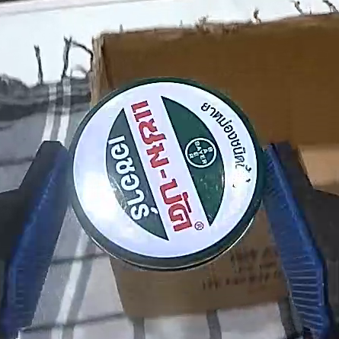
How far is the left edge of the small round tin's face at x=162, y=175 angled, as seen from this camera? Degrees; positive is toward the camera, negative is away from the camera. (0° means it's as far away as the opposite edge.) -2
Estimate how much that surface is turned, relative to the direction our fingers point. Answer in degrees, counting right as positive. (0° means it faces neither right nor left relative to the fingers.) -4
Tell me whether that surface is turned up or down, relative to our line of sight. Up
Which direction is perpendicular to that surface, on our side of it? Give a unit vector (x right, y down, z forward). (-0.03, -0.23, -0.97)
